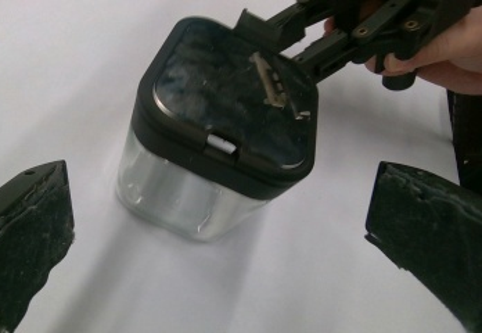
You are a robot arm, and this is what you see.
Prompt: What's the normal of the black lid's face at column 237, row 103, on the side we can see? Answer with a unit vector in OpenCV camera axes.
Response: x=0.42, y=-0.47, z=-0.78

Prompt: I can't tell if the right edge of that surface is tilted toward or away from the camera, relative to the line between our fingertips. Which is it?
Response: Away from the camera

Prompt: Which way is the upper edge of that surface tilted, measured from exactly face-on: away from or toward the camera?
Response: Away from the camera

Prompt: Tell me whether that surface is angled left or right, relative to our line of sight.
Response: Right

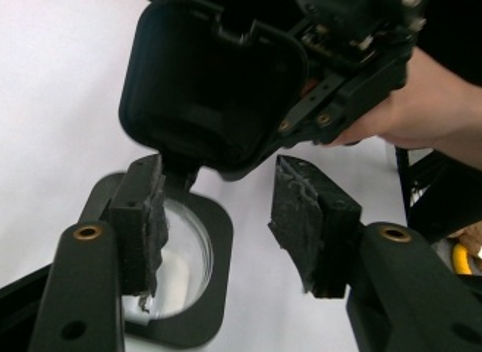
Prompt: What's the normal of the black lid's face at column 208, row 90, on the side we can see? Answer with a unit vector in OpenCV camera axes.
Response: x=0.02, y=0.58, z=-0.81

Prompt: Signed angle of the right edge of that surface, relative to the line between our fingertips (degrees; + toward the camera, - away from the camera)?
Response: 6

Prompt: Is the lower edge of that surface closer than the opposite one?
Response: No

